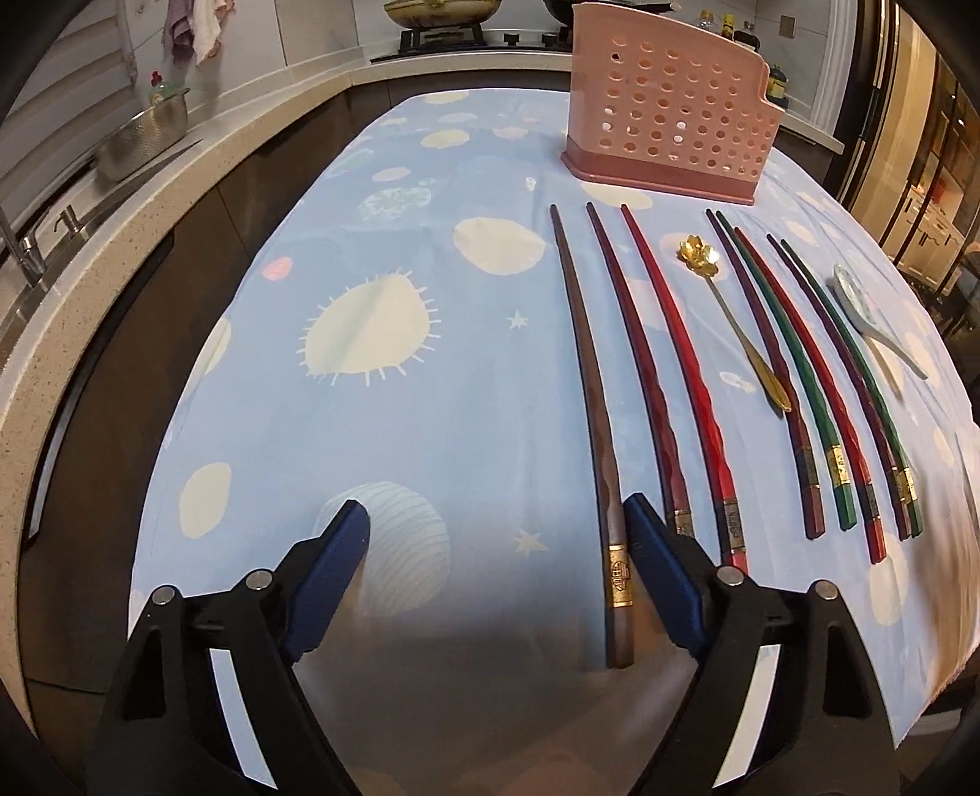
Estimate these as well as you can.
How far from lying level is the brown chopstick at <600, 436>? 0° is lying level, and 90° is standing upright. 0 degrees.
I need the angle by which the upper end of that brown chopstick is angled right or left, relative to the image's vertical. Left by 8 degrees.
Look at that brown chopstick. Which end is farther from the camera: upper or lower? Upper.
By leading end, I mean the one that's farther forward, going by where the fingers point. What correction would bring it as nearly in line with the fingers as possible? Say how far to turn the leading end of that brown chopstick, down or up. Turn it down by 42 degrees.
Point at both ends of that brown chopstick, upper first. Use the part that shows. <552, 205> and <621, 668>
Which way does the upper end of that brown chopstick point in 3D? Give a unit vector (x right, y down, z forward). [0.00, -0.84, 0.54]
